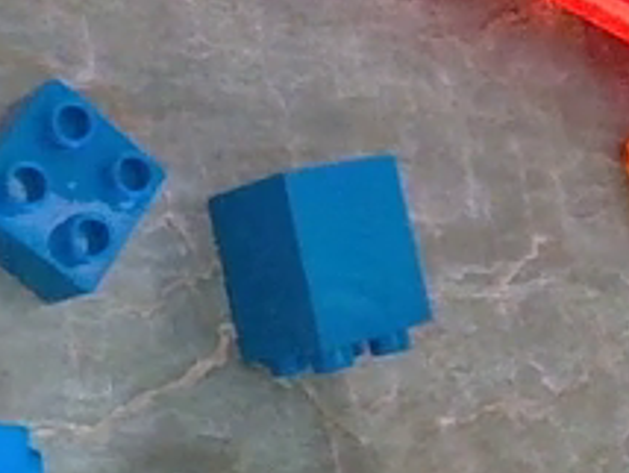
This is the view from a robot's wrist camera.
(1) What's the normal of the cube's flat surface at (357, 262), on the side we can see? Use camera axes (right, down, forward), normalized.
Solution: [0.58, -0.15, -0.80]
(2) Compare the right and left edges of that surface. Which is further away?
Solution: The right edge.
